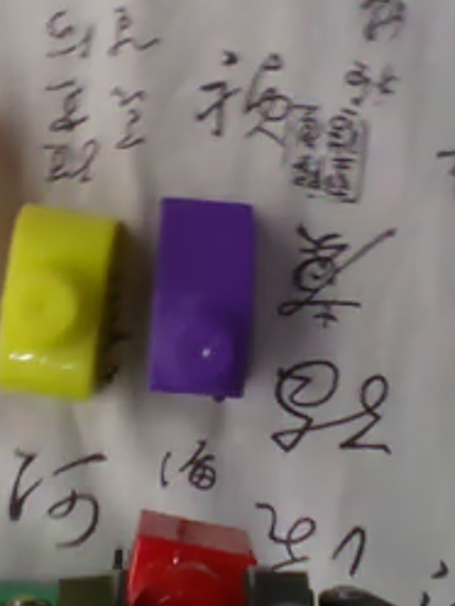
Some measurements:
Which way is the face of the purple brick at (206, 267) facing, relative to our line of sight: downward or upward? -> Upward
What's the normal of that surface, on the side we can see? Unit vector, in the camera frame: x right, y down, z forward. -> [0.04, -0.49, -0.87]
